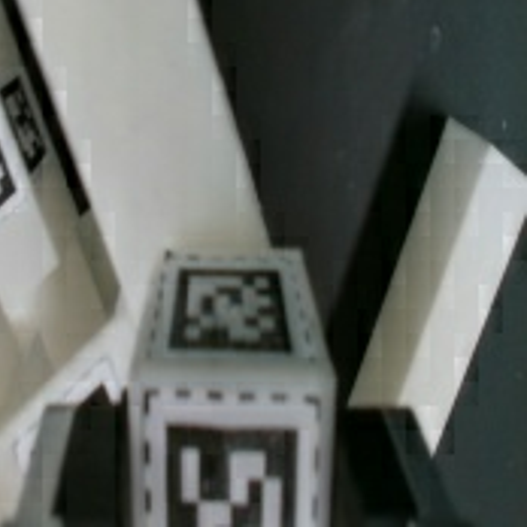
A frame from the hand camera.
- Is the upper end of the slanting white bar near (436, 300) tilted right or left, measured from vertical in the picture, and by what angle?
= right by 22 deg
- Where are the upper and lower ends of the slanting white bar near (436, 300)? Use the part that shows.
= (496, 150) and (380, 441)
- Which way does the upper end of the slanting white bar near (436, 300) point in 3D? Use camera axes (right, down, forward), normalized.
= (0.50, -0.83, -0.25)
